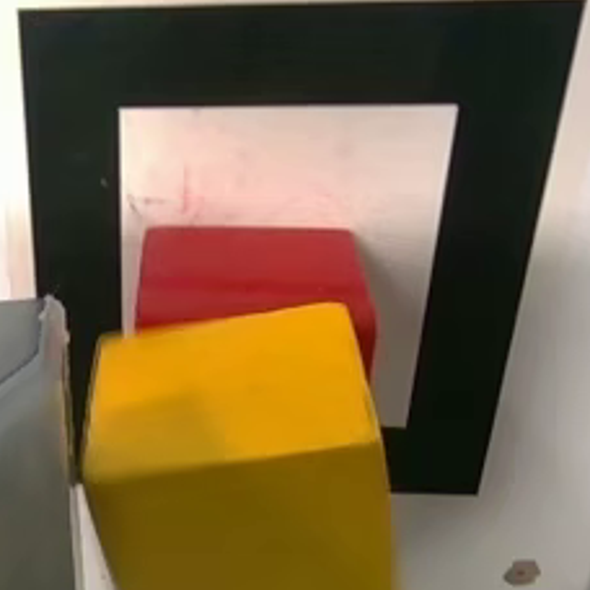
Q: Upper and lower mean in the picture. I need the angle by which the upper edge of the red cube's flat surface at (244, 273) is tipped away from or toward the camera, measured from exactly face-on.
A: Away by 63 degrees
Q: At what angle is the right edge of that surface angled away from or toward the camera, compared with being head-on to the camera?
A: Away by 6 degrees
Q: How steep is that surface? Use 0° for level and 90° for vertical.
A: 89 degrees
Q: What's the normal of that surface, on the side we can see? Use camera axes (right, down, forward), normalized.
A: x=0.08, y=-0.88, z=-0.47
